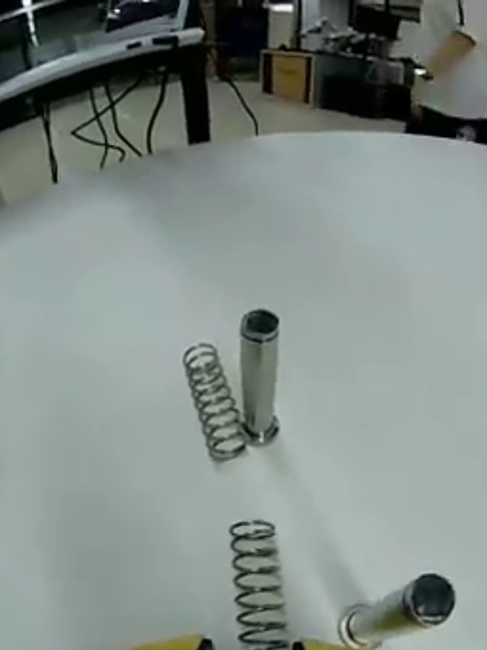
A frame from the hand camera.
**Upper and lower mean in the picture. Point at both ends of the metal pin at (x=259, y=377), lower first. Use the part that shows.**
(x=259, y=444) and (x=259, y=310)

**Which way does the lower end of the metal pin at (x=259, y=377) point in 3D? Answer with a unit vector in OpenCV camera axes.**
[0.03, 0.74, 0.67]

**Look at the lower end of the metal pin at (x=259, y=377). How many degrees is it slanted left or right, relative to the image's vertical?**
0 degrees

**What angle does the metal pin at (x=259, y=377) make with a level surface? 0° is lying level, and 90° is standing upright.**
89 degrees

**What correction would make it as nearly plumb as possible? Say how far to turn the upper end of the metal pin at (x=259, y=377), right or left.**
turn it 1 degree right

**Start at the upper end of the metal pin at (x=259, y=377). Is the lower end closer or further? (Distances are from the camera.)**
further

